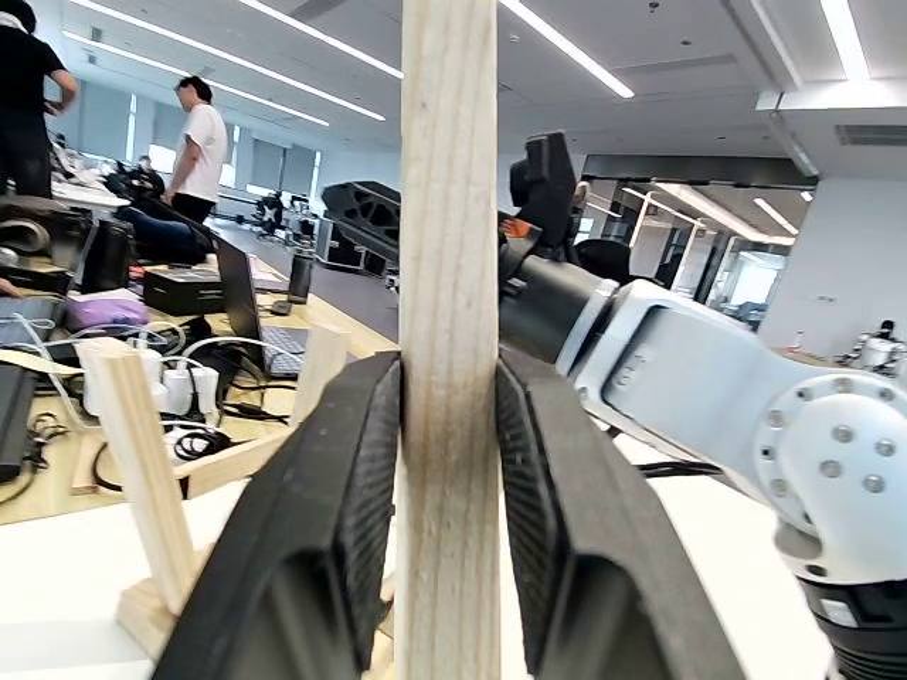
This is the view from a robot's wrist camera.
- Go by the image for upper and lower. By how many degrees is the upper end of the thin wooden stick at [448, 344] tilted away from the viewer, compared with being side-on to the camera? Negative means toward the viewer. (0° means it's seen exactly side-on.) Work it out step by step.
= Ends: upper [445, 0]; lower [451, 679]
Axis, lower to upper (right, down, forward): x=-0.01, y=-1.00, z=-0.02
Result: -3
